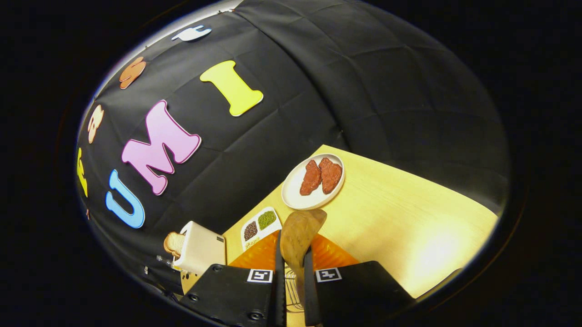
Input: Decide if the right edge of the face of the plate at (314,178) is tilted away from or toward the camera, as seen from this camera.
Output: toward the camera
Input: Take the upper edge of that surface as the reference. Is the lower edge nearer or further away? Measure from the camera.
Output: nearer
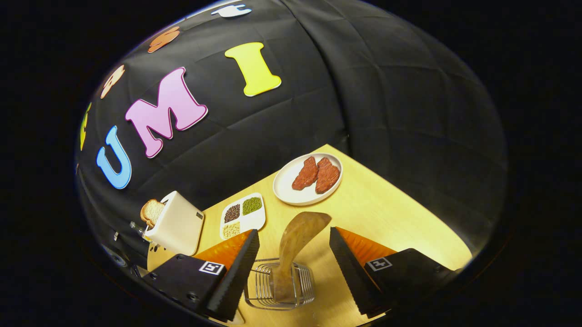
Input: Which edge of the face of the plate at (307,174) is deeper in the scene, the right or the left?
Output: the left edge
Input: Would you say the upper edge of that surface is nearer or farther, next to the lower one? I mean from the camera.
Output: farther
